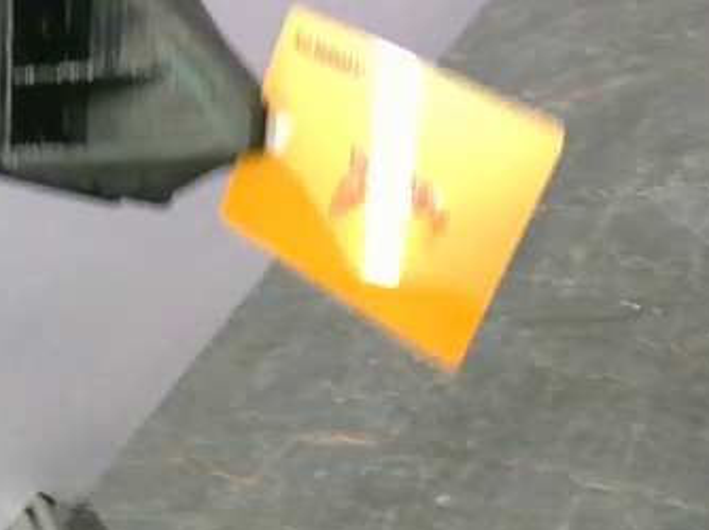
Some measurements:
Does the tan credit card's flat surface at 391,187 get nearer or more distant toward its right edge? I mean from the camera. nearer
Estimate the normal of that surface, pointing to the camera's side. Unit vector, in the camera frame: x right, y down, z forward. [-0.56, -0.16, -0.81]
